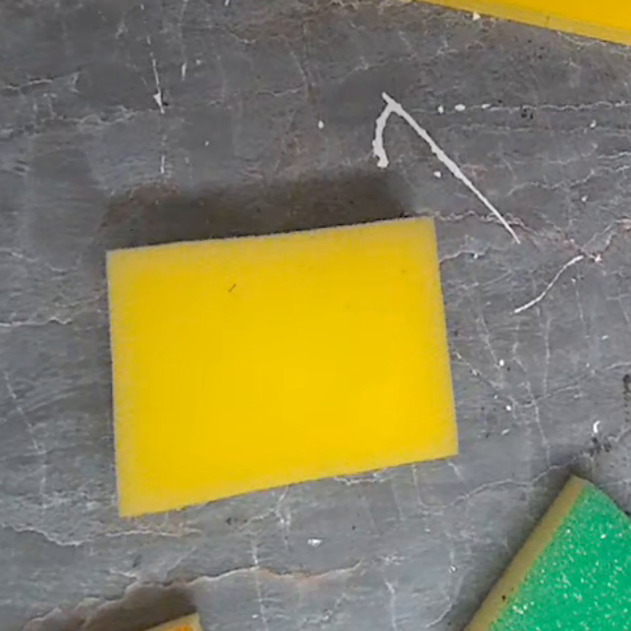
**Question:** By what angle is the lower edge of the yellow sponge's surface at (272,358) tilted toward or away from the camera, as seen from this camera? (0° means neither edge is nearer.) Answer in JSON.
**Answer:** {"direction": "toward", "degrees": 1}

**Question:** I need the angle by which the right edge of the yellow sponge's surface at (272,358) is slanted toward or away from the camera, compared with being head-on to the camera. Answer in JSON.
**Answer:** {"direction": "away", "degrees": 1}

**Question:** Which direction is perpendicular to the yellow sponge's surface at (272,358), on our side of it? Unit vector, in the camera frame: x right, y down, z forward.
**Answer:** x=0.07, y=-0.05, z=-1.00

